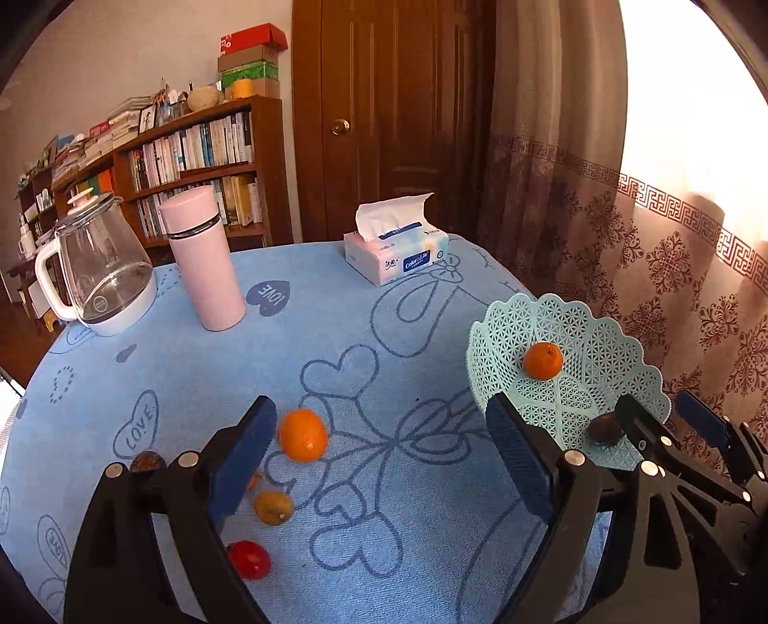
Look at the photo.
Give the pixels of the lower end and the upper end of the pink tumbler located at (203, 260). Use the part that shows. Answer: (225, 329) and (186, 190)
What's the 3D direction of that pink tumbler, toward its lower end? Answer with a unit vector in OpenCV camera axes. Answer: x=-0.04, y=0.79, z=0.62
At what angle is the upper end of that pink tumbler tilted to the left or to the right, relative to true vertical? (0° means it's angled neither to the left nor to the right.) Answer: 2° to the right
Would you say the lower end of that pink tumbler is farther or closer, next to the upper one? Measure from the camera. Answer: farther
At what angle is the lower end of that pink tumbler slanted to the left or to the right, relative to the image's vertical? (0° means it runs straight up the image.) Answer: 16° to the right
